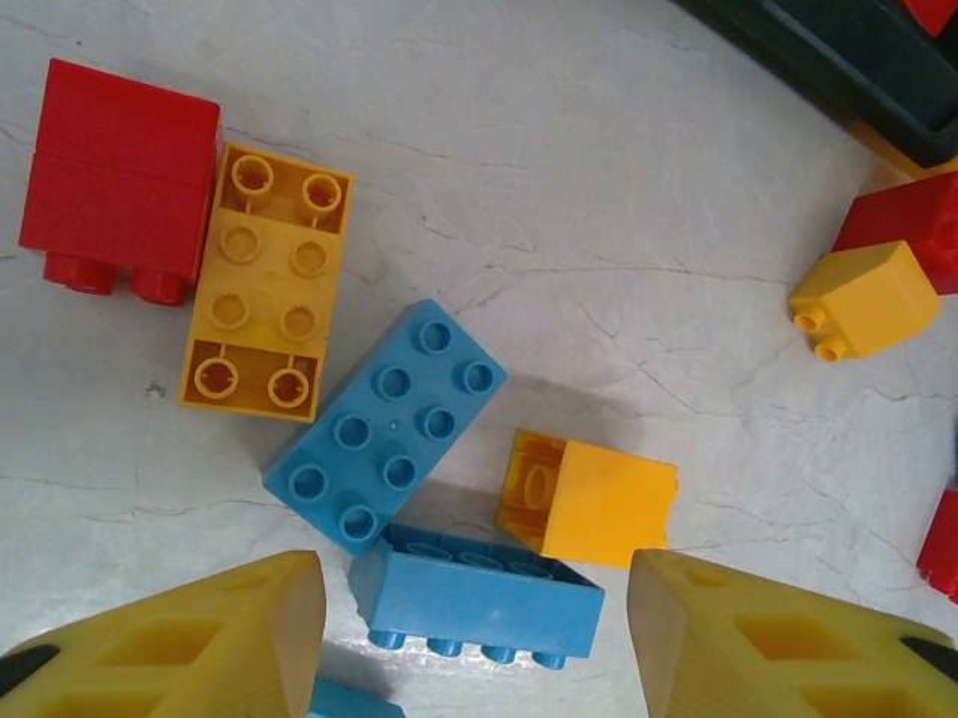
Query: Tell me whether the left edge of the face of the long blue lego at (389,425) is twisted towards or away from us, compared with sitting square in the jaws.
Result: towards
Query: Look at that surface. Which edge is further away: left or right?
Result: right
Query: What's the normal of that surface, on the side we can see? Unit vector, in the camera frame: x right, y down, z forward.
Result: (0.37, -0.02, -0.93)
